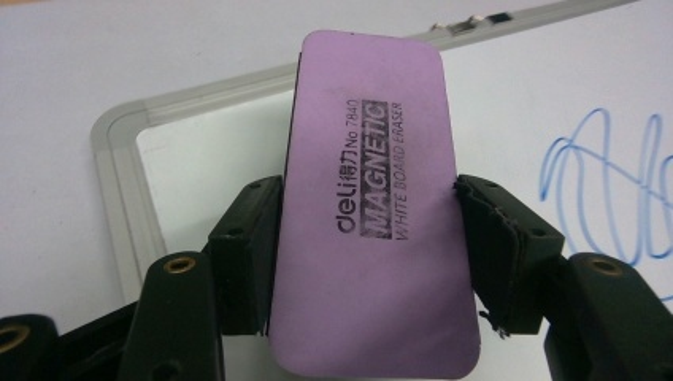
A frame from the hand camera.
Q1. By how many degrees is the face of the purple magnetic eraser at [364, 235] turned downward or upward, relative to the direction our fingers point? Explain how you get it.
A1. Normal (right, down, forward): (0.08, -0.39, -0.92)
Fingers: (0.00, -0.32, 0.95)
Result: 42 degrees up

